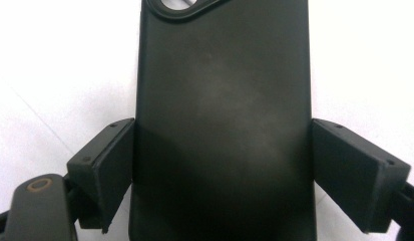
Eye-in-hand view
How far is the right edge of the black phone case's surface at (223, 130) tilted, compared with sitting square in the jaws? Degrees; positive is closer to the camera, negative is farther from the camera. 3
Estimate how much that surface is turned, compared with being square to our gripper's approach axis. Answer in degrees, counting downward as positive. -22
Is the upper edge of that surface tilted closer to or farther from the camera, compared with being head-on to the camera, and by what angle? Farther by 2 deg.
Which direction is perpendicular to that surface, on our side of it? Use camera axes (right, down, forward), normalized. [-0.01, -0.07, -1.00]
